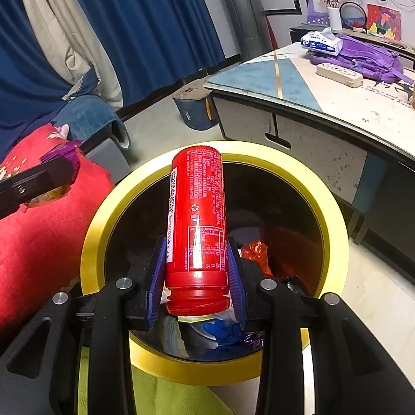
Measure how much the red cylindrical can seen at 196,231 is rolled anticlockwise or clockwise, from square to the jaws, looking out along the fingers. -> 0°
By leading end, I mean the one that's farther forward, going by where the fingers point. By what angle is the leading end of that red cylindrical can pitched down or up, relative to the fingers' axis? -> 47° up
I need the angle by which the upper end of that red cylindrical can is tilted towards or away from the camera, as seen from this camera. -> 21° away
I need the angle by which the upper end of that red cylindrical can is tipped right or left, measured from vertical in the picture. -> 0°
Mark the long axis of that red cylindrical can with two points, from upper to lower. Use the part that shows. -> 196,146 and 196,315
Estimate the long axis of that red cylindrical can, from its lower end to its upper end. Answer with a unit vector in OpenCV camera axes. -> [-0.03, -0.91, 0.41]
